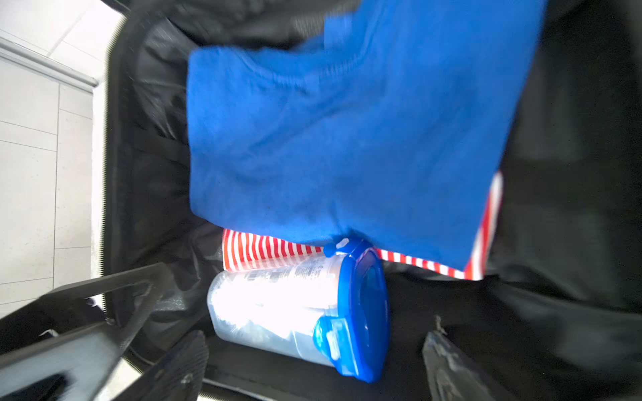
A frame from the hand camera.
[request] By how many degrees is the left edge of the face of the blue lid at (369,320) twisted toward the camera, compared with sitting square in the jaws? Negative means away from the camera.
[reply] 56
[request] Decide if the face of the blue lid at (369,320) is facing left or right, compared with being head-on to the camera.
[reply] right
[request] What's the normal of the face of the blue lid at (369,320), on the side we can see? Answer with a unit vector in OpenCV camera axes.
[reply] x=0.86, y=-0.21, z=-0.47
